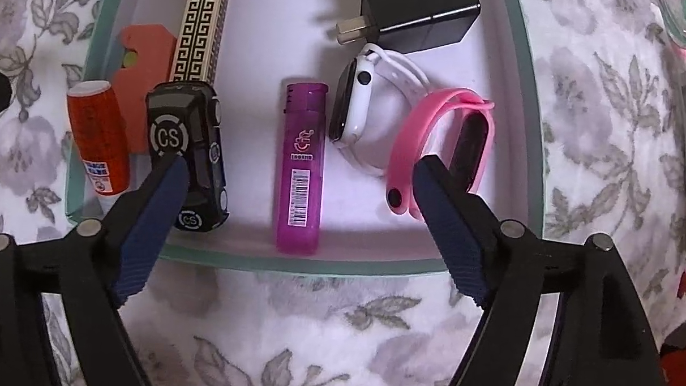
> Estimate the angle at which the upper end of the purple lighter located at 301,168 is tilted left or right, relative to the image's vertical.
5 degrees right
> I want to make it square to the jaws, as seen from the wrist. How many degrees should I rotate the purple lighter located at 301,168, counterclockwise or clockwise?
turn it 6 degrees counterclockwise
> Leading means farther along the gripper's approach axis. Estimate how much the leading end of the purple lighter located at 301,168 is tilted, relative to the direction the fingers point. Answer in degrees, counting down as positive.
-56
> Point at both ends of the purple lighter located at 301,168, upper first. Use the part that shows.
308,82 and 293,254
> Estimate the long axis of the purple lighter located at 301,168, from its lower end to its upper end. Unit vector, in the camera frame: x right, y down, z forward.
[0.06, -1.00, -0.02]
